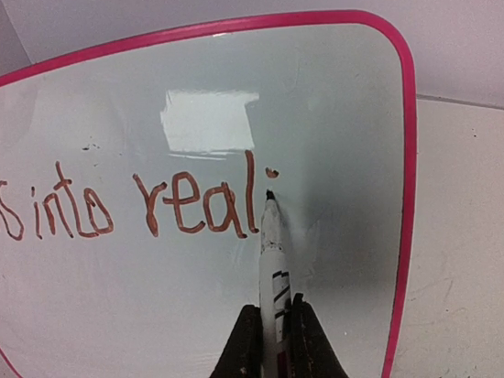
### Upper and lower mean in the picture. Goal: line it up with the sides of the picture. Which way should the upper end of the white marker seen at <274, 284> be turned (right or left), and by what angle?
Turn it 1° right.

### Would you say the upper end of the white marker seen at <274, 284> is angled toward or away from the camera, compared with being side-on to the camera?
Away.

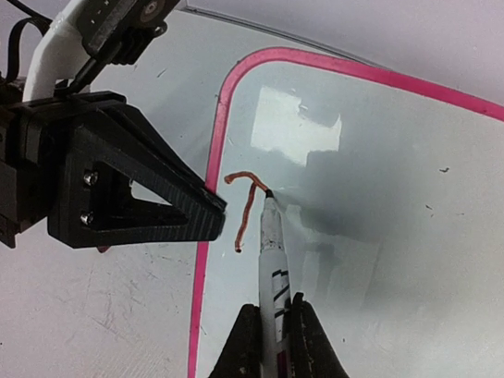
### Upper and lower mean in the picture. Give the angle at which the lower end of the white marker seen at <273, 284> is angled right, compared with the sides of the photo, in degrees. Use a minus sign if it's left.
2

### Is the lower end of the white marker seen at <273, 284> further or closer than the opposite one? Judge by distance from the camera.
Closer.

